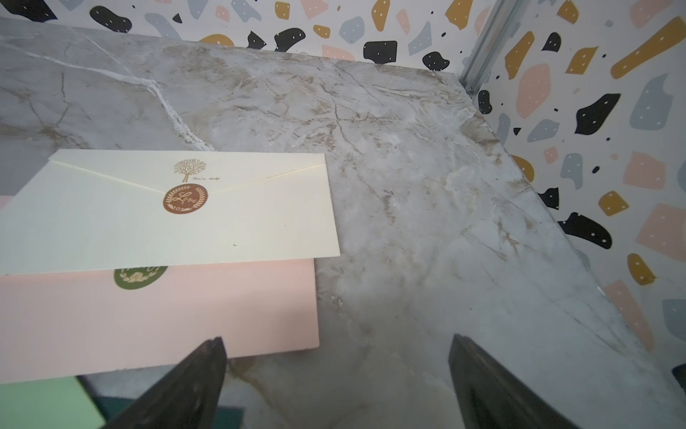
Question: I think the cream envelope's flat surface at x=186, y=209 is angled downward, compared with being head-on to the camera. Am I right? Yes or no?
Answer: no

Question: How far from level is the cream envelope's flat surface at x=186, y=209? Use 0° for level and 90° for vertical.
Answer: 0 degrees

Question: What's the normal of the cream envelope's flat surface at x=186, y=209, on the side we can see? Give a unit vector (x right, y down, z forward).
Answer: (0.16, -0.60, -0.79)

